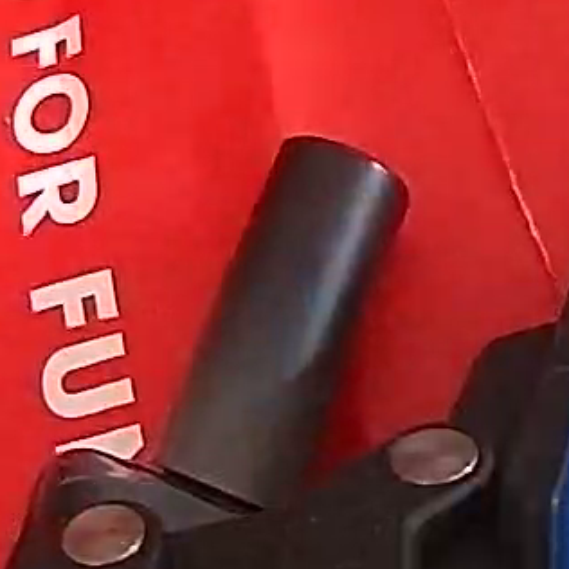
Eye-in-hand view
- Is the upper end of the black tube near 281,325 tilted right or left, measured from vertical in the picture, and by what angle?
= Right by 20°.
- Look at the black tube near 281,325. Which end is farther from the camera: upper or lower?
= The upper end.
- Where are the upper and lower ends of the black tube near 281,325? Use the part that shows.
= 350,146 and 219,506
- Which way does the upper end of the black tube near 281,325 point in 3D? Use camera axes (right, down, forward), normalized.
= [0.36, -0.88, 0.30]
